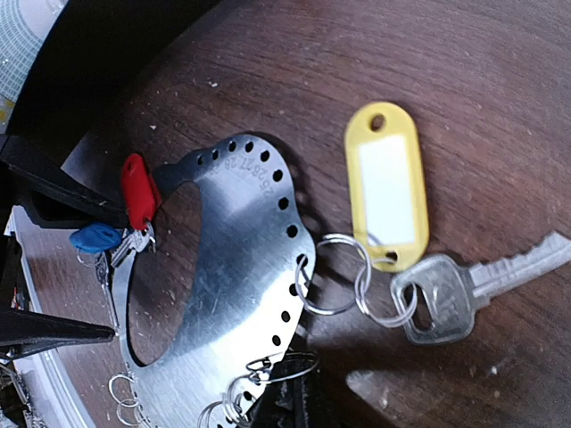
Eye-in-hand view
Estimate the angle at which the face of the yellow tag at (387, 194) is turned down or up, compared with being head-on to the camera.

6 degrees up

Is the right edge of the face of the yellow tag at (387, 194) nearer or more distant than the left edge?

nearer

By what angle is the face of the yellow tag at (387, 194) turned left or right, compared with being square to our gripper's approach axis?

35 degrees left

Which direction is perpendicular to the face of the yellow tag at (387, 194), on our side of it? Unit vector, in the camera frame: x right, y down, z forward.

x=-0.55, y=-0.05, z=-0.83

